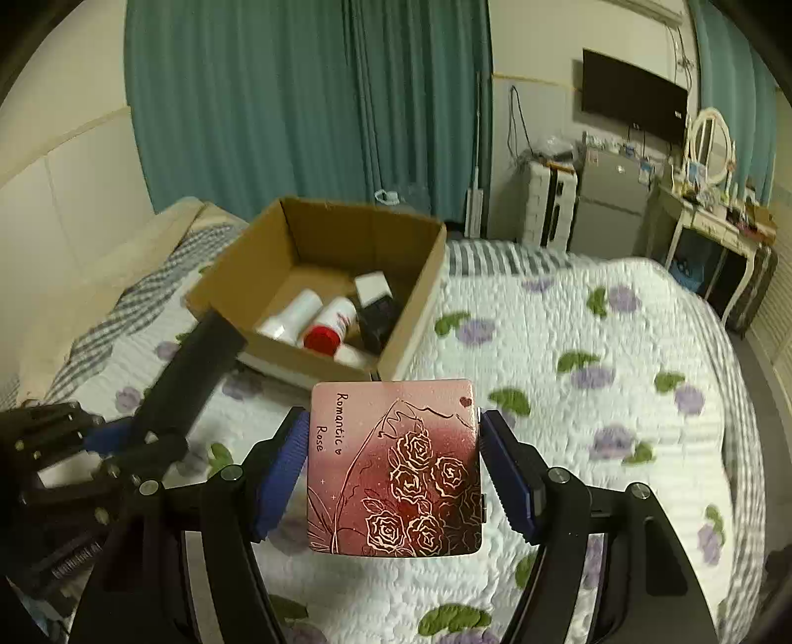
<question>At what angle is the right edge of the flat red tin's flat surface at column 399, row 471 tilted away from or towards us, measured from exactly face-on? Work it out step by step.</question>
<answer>Normal (right, down, forward): [-0.08, -0.48, -0.88]
Result: 4° towards us</answer>
